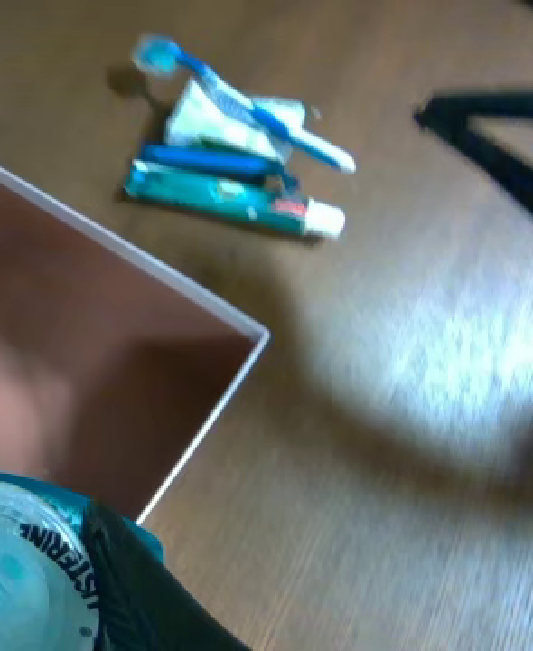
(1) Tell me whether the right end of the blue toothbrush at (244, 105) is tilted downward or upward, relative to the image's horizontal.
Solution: downward
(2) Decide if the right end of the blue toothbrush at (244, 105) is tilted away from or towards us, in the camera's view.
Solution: towards us
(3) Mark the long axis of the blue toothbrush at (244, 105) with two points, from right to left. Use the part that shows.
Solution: (351, 173) and (141, 41)
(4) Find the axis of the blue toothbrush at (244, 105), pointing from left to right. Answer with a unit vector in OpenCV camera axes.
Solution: (0.73, 0.66, -0.17)
